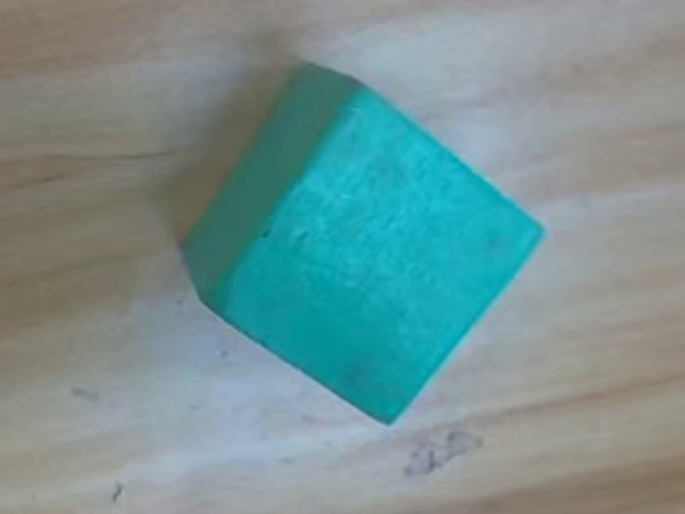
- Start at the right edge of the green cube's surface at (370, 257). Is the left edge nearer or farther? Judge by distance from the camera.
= nearer
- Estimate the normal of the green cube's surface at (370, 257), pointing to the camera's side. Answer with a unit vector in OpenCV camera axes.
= x=0.23, y=0.22, z=-0.95
